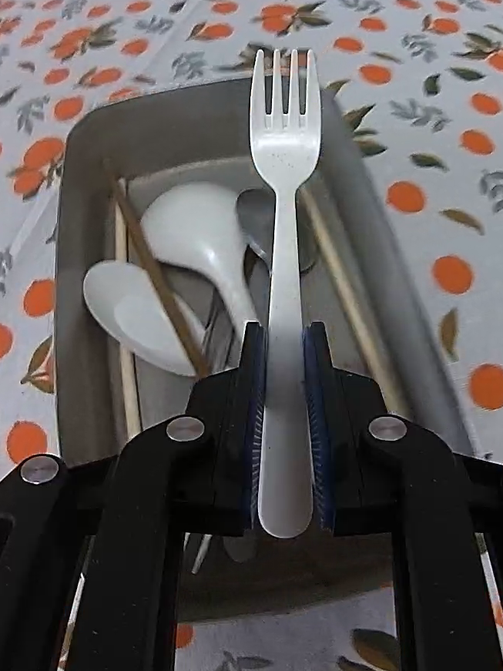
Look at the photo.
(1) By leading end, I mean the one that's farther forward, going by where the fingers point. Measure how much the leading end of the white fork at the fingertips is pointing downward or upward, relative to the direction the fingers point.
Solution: up by 44°
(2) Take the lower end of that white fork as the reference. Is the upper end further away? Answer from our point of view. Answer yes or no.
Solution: yes
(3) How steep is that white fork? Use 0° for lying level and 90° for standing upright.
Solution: 5°
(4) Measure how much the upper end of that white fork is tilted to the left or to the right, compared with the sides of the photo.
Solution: 0°
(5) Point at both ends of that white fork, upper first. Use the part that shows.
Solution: (287,51) and (285,538)
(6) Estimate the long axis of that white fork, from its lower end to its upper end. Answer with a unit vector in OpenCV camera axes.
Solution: x=0.03, y=-0.96, z=0.29
